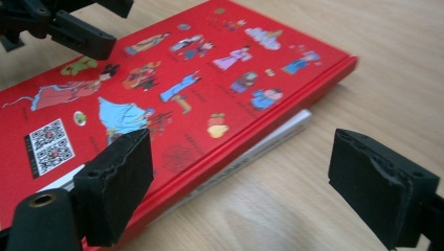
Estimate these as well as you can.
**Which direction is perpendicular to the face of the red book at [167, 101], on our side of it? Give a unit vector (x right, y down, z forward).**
[-0.08, -0.60, -0.79]

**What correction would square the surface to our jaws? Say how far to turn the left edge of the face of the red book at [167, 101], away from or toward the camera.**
Turn it toward the camera by 5 degrees

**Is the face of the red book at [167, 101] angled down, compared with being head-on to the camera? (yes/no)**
No

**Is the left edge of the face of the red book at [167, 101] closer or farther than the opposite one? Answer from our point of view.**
Farther

